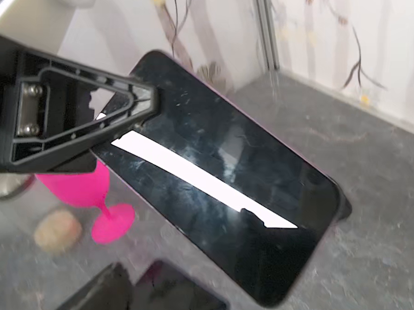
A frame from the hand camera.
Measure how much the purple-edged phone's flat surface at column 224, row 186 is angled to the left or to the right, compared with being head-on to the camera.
17° to the left

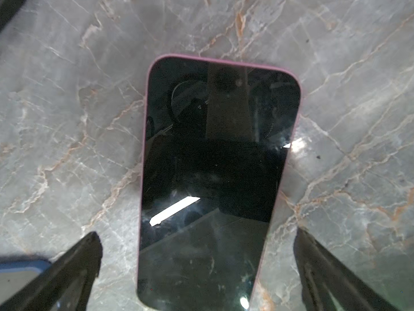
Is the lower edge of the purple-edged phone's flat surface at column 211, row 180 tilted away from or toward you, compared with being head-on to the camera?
away from me

